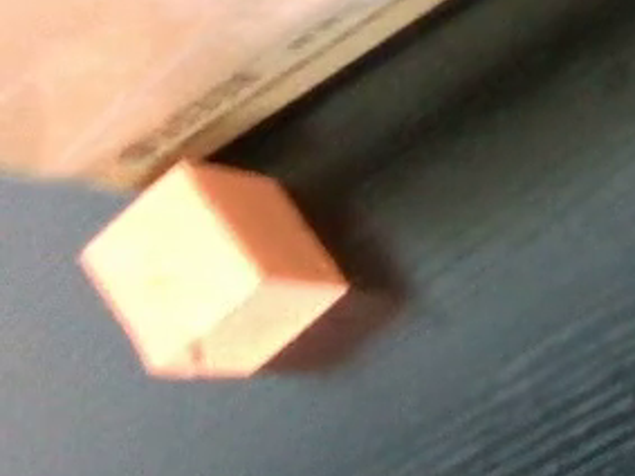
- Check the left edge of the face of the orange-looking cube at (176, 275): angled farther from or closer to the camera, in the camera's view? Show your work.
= Normal (right, down, forward): [-0.54, -0.08, -0.84]
Result: Farther from the camera
